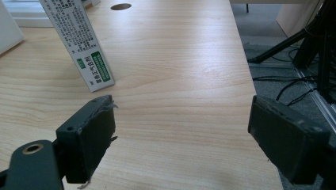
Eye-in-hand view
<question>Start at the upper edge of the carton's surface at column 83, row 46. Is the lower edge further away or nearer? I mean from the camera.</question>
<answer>further away</answer>
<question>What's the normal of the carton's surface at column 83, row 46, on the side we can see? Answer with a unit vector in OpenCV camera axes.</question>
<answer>(0.44, 0.60, -0.67)</answer>
